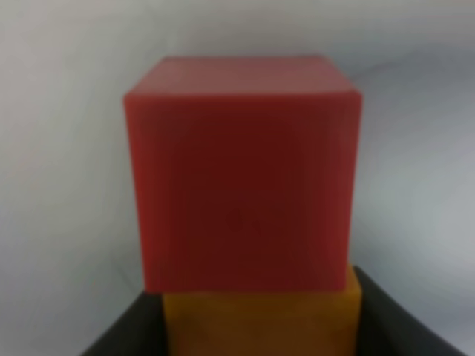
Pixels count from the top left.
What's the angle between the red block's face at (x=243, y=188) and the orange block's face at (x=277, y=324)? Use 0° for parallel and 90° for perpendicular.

2 deg

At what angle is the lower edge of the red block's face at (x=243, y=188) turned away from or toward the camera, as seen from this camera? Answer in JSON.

{"direction": "away", "degrees": 24}

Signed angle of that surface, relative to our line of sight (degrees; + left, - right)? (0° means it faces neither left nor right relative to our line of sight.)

-2

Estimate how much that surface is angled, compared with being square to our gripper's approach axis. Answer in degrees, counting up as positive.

-1

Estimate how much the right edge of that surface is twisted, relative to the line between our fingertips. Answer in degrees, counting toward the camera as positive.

-1

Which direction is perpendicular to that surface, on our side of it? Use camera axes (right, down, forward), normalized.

x=0.02, y=0.39, z=-0.92

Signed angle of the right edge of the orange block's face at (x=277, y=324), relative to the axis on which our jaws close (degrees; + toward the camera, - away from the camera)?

-1

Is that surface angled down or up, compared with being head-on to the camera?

Down

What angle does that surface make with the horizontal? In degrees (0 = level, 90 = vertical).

4 deg

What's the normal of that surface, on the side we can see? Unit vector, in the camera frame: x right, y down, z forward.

x=0.02, y=0.35, z=-0.94

